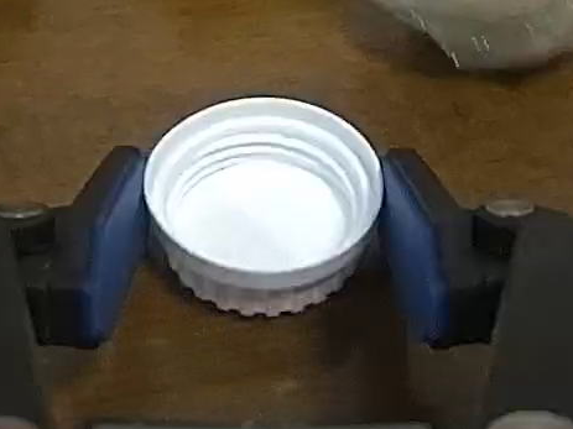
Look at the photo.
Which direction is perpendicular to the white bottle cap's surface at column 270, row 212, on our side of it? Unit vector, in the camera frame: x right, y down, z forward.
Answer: (0.00, -0.38, -0.92)
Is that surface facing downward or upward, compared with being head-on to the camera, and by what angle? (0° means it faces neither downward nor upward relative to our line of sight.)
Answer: 23 degrees up
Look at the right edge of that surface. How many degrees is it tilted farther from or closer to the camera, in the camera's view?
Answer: 1 degree closer
